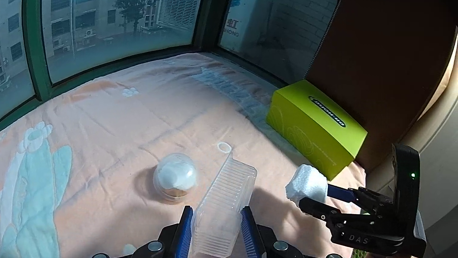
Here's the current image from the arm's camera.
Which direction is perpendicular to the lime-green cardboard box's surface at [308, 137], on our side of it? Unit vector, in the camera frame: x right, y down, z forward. (-0.74, 0.38, -0.56)
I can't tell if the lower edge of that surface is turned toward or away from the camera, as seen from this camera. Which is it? away
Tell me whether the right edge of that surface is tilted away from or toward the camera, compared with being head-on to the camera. toward
